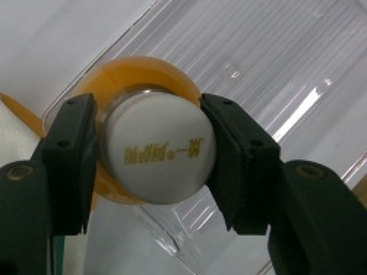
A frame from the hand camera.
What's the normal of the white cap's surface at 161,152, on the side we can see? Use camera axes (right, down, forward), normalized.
[0.27, 0.10, -0.96]
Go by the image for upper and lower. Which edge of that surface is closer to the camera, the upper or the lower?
Upper.
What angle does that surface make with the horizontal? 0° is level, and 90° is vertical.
2 degrees.
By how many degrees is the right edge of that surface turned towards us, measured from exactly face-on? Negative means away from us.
-12
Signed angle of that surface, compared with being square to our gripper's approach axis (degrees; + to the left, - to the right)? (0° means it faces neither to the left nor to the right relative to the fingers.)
-4
